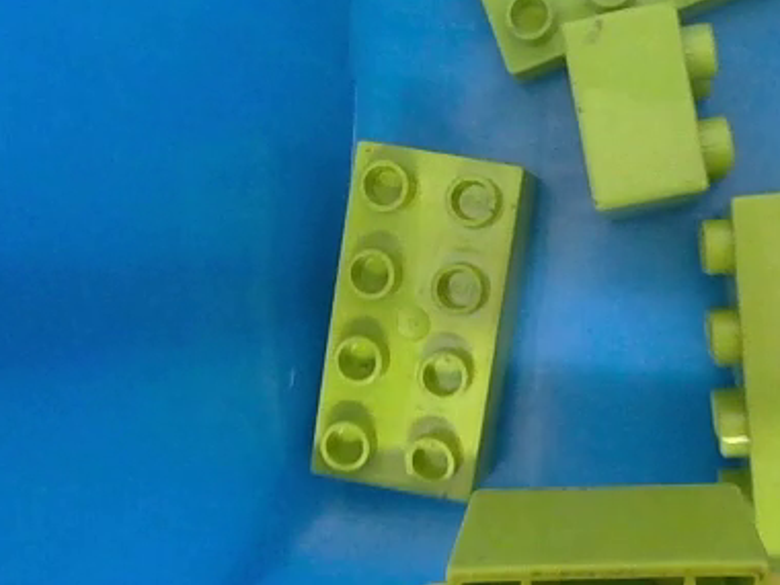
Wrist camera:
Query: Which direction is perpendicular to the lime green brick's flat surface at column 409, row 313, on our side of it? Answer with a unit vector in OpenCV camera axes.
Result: [-0.30, 0.04, -0.95]
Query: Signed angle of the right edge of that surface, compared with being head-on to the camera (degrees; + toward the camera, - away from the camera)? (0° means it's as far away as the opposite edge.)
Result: 16
